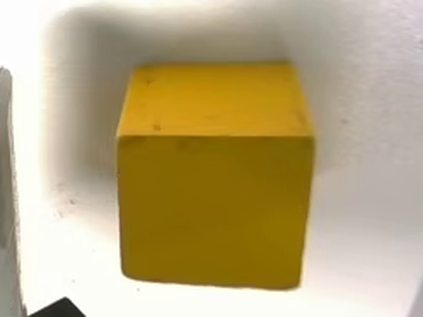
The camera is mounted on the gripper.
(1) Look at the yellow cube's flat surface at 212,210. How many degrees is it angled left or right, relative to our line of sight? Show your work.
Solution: Normal (right, down, forward): [-0.01, 0.47, -0.88]
Result: Left by 1°.
